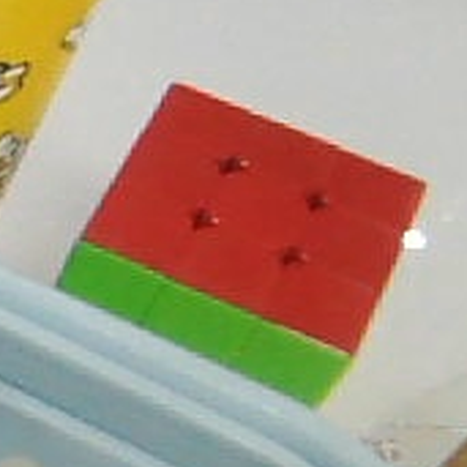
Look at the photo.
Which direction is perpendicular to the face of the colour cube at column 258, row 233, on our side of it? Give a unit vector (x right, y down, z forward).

(0.37, -0.66, -0.65)

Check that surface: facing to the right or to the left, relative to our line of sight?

To the right.

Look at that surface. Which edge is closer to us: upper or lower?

The lower edge.

